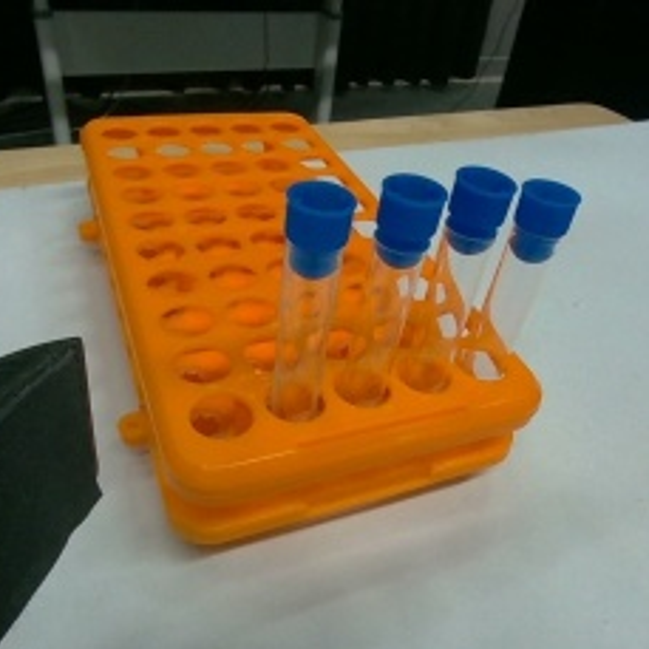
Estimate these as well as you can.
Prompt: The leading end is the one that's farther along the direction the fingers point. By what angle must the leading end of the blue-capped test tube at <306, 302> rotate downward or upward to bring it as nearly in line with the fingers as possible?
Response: Turn it upward by 62°

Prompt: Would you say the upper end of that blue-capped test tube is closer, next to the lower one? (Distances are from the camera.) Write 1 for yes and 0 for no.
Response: 1

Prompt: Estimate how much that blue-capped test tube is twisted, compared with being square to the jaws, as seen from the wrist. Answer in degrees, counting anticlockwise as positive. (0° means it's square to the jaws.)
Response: -9

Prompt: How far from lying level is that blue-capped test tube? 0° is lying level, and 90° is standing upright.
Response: 85°

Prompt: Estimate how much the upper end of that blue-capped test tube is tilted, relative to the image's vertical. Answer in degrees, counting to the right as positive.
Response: 8

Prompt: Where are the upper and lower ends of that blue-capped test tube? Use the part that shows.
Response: <324, 182> and <289, 420>

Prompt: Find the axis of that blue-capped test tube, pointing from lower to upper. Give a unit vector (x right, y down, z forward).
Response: (0.13, -0.72, -0.69)

